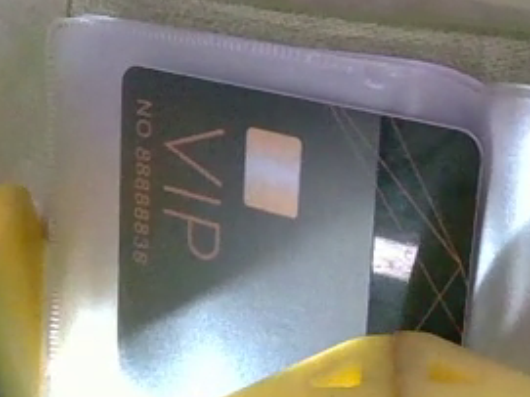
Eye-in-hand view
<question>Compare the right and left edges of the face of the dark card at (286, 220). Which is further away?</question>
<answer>Left</answer>
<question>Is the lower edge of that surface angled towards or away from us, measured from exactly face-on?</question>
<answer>Away</answer>
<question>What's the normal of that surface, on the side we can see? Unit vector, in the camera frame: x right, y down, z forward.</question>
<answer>[-0.58, 0.25, -0.78]</answer>
